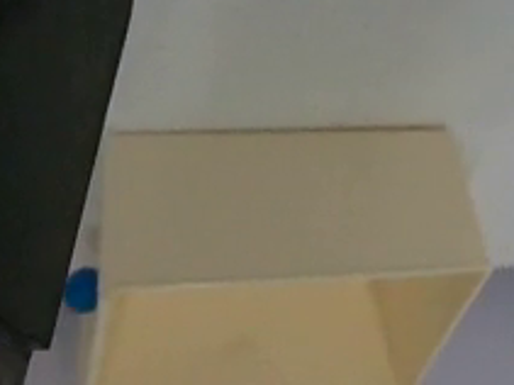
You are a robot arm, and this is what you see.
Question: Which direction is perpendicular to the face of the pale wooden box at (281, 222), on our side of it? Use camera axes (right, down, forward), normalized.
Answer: (0.15, -0.53, -0.83)

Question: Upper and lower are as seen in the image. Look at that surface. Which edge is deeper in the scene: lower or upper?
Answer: the upper edge

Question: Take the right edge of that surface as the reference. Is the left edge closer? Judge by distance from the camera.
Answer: yes

